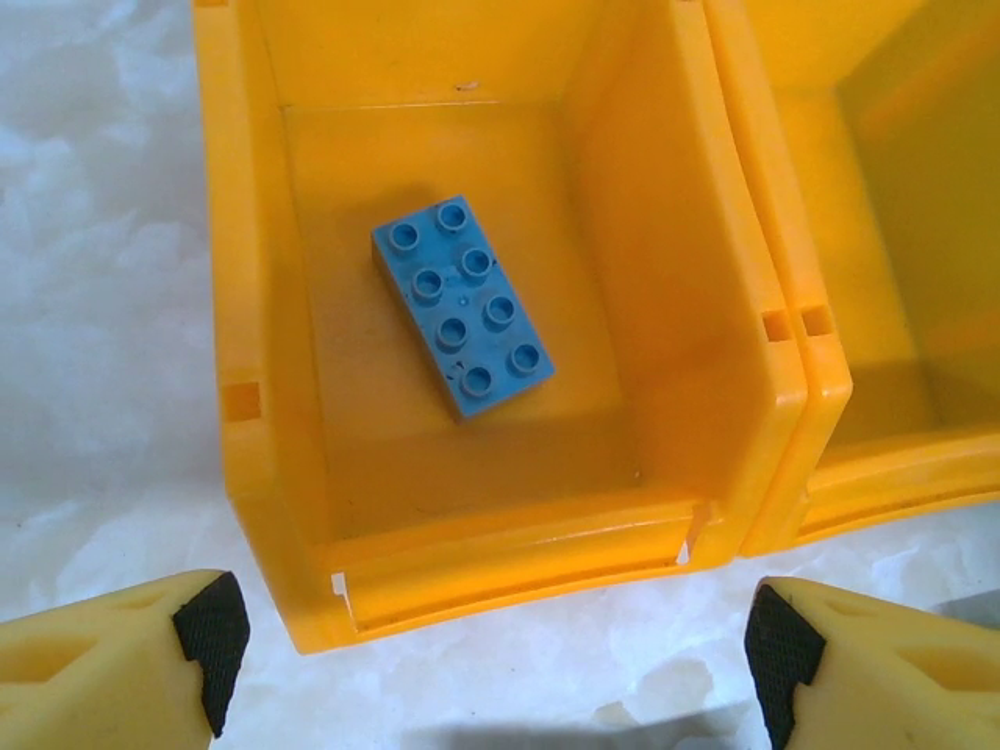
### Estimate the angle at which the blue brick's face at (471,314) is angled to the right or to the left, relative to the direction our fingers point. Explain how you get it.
Normal (right, down, forward): (0.16, -0.20, -0.97)
Fingers: (-0.01, -0.43, 0.90)
Result: right by 10 deg

